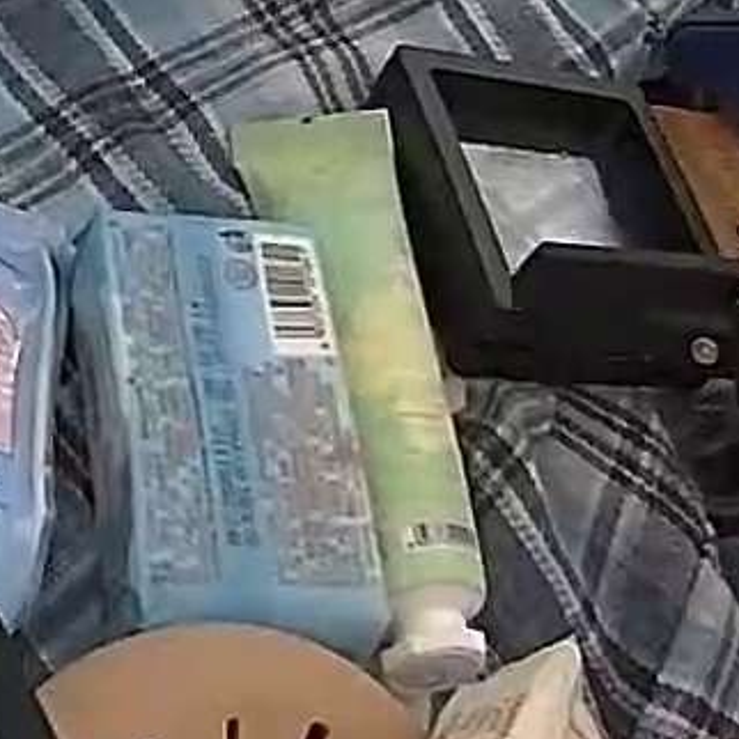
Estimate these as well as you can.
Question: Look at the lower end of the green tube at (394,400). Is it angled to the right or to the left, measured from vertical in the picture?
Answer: Right.

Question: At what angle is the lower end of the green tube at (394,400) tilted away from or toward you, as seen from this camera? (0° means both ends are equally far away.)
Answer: 37 deg toward.

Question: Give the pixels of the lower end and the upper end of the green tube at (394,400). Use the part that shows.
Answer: (452,702) and (313,102)

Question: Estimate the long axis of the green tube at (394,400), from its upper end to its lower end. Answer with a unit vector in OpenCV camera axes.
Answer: x=0.20, y=0.78, z=-0.59

